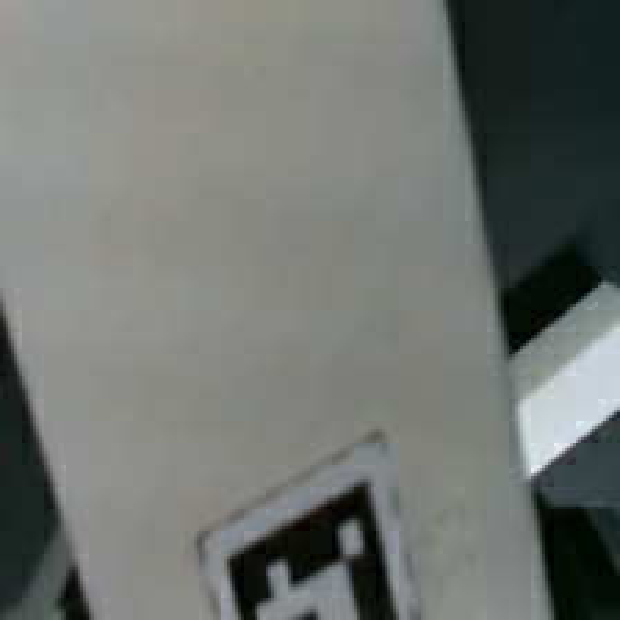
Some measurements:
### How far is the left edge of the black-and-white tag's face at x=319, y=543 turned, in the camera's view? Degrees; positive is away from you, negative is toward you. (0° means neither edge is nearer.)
3

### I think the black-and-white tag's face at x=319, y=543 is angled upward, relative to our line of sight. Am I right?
no

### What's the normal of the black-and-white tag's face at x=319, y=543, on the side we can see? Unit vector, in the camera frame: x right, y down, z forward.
x=-0.06, y=0.20, z=-0.98

